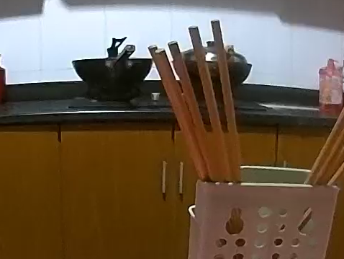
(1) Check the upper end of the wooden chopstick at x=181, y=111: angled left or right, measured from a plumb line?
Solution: left
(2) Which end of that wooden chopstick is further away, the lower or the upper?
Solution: the lower end
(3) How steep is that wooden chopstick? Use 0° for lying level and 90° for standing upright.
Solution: 62 degrees
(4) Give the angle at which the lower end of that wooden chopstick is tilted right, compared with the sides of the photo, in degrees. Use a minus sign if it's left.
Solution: 21
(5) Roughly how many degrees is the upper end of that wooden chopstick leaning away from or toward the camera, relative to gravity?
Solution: toward the camera by 19 degrees
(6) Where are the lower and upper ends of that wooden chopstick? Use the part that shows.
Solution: x=206, y=179 and x=155, y=45
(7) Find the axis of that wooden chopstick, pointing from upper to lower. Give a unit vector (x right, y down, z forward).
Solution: (0.33, 0.86, 0.40)
